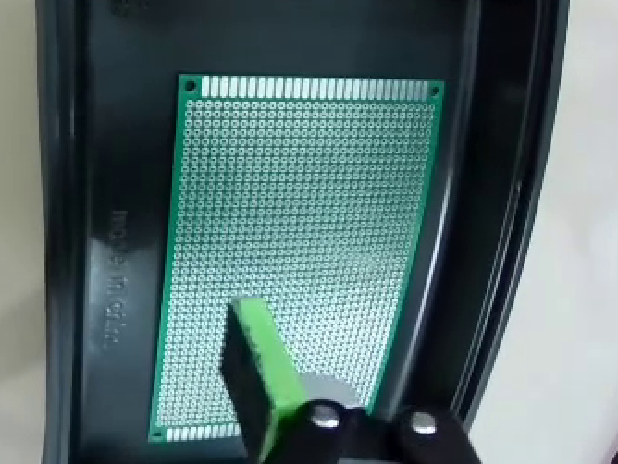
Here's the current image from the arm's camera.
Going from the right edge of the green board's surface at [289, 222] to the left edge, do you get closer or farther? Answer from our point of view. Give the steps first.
Normal (right, down, forward): [0.37, 0.42, -0.83]
Result: Closer.

